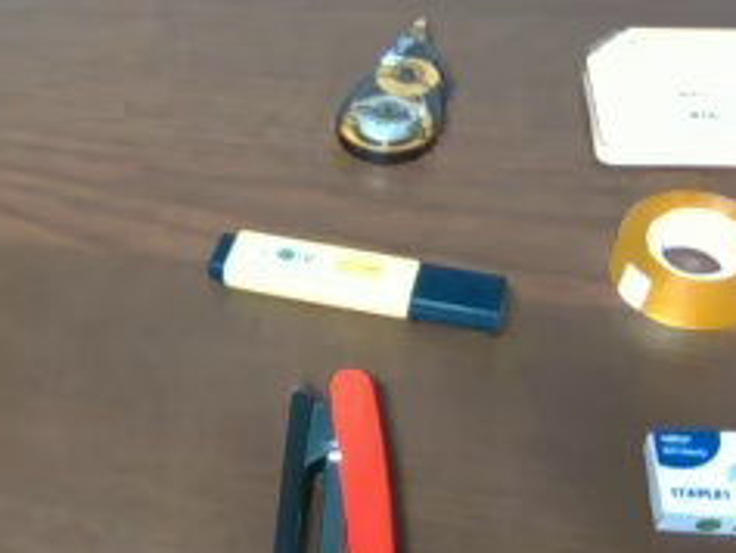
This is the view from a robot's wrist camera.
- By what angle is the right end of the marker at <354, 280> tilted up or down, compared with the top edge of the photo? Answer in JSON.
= {"direction": "down", "degrees": 10}
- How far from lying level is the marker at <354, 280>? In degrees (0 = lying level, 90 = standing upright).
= 2 degrees
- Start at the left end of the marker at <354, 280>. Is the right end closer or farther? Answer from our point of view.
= Closer
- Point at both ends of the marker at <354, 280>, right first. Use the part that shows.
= <506, 307> and <211, 254>
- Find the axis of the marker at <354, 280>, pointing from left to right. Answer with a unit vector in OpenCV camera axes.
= (0.97, 0.18, -0.16)
